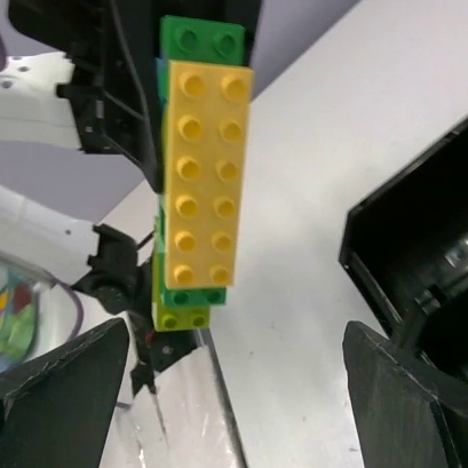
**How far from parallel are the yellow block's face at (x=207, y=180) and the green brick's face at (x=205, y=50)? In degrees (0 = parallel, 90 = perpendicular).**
12°.

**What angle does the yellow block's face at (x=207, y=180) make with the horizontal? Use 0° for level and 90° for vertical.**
72°.

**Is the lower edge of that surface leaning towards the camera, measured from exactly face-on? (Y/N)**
N

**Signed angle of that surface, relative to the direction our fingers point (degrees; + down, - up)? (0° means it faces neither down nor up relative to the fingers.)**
-28

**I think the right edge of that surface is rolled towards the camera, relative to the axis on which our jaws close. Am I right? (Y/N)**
N

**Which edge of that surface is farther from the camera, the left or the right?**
The right edge.

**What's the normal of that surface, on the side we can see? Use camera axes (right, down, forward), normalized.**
[0.23, 0.28, -0.93]

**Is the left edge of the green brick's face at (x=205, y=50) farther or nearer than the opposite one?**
Nearer.

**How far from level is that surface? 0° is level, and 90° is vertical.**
76°.

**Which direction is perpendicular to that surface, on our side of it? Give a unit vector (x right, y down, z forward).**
[0.40, 0.16, -0.90]

